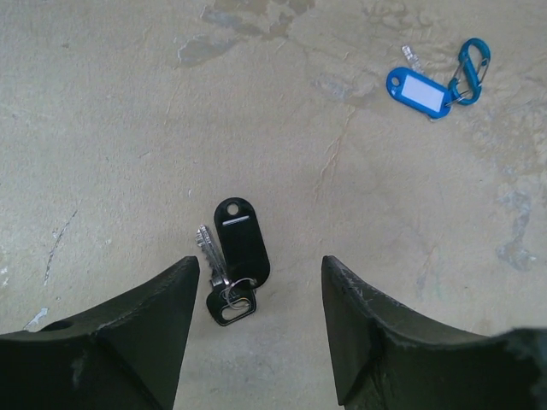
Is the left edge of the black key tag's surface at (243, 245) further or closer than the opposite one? closer
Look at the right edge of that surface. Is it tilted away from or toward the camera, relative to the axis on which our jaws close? away
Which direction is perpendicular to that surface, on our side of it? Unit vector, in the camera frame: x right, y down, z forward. x=0.27, y=-0.14, z=-0.95
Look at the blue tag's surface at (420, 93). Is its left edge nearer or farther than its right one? nearer
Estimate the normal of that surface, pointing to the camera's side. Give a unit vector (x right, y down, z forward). x=0.23, y=-0.04, z=-0.97
